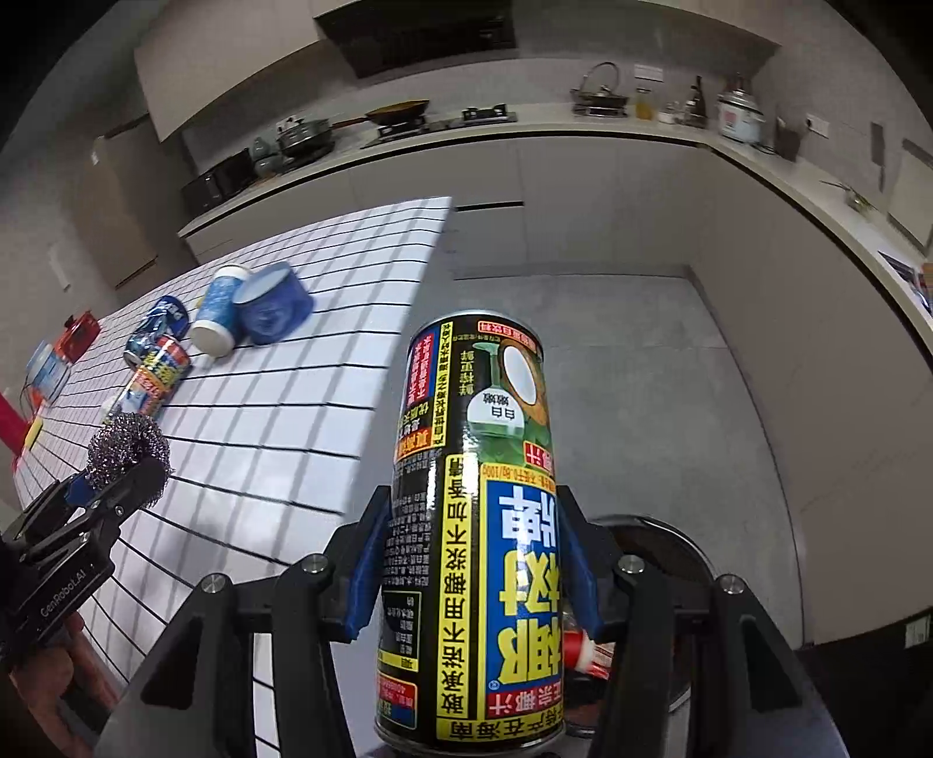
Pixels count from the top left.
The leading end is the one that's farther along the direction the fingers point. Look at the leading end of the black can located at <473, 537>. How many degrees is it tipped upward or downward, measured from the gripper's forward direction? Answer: upward by 44 degrees
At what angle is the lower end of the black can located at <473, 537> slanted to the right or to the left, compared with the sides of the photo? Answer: to the left by 1 degree
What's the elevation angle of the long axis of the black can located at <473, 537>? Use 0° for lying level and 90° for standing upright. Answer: 7 degrees
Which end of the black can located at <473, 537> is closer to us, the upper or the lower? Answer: the lower end
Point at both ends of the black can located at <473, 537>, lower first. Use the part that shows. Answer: <468, 756> and <476, 312>
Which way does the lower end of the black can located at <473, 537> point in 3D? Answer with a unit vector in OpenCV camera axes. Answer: [-0.03, 0.82, -0.57]
